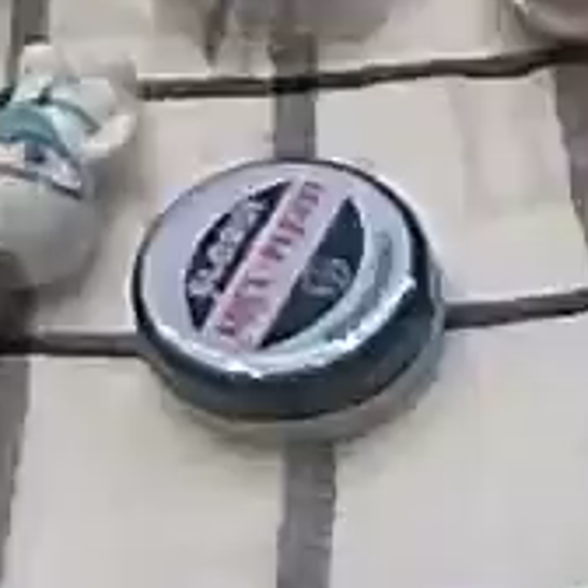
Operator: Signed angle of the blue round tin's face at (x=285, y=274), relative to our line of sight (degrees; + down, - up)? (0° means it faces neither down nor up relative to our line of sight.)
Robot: -38
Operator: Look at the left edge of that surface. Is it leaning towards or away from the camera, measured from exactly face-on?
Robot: away from the camera
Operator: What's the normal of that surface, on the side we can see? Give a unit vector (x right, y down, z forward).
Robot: x=-0.17, y=-0.60, z=-0.78
